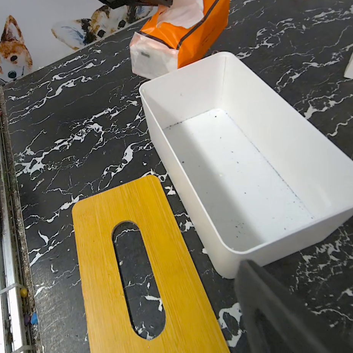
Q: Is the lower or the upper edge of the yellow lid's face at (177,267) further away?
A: Upper.
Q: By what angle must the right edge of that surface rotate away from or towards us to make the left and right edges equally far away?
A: Turn it away from us by 2°.
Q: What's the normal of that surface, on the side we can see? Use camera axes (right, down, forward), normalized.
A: (-0.03, -0.50, -0.87)
